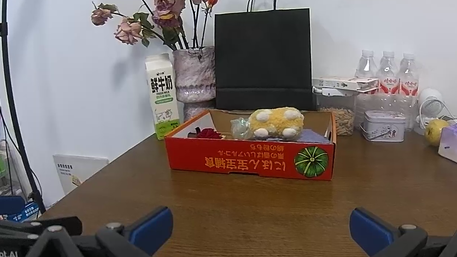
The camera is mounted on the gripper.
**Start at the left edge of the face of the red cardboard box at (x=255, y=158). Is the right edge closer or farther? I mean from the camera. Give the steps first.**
Normal (right, down, forward): (-0.33, 0.34, -0.88)
Result: closer

